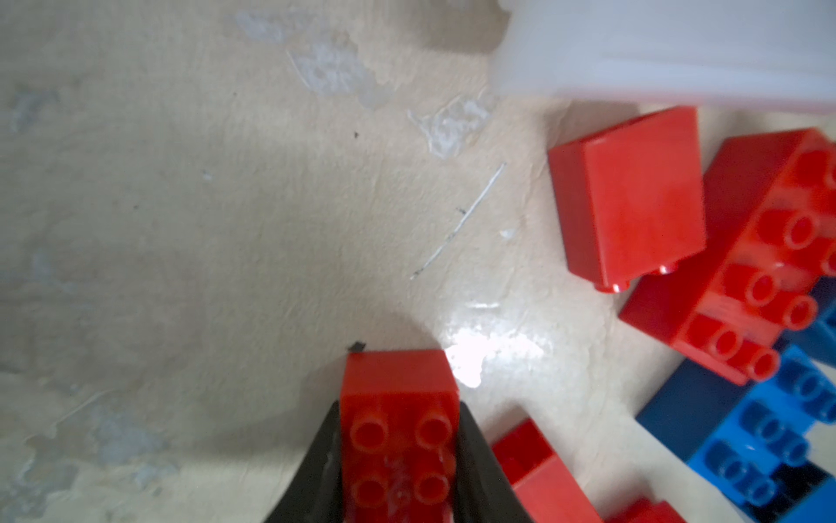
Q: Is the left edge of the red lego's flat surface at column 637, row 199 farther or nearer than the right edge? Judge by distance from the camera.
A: nearer
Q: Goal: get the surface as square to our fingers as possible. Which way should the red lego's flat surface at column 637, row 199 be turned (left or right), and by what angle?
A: turn it left by 6°
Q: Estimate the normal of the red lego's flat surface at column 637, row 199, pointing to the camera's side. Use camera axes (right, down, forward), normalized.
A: (0.15, 0.22, -0.96)
